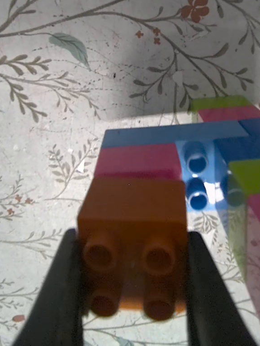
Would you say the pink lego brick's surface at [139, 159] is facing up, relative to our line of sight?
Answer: yes
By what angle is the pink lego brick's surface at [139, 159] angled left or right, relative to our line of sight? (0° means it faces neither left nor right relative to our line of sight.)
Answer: left by 8°
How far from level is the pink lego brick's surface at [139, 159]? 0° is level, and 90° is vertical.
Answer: 86°
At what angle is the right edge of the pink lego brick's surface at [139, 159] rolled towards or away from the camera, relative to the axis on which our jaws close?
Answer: towards the camera by 3°
